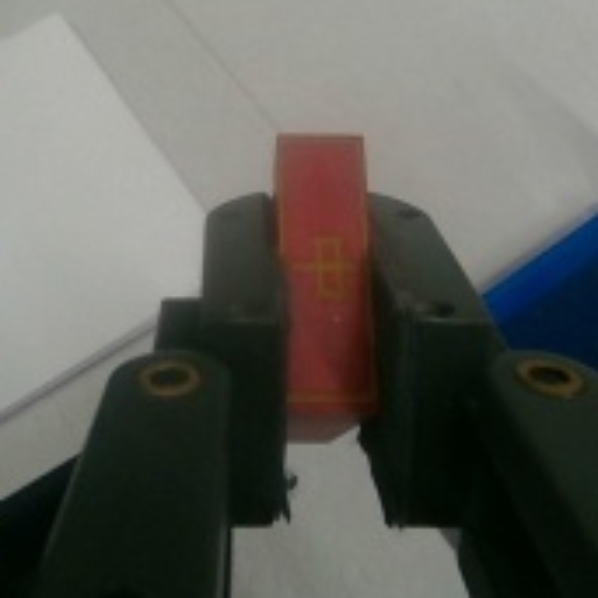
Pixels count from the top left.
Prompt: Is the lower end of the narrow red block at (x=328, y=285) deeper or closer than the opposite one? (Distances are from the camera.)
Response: Closer

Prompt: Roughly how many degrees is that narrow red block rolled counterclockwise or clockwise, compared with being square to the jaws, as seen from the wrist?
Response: Counterclockwise by 3°

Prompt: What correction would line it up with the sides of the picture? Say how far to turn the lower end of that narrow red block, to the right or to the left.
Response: Turn it to the left by 5°

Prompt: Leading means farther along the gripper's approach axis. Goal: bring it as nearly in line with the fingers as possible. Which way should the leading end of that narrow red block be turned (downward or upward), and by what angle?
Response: Turn it downward by 48°

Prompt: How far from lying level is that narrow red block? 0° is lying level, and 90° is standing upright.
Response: 5°

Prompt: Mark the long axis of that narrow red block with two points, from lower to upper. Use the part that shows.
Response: (x=340, y=438) and (x=316, y=136)

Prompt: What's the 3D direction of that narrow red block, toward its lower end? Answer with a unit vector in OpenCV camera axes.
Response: [0.06, 0.95, -0.30]

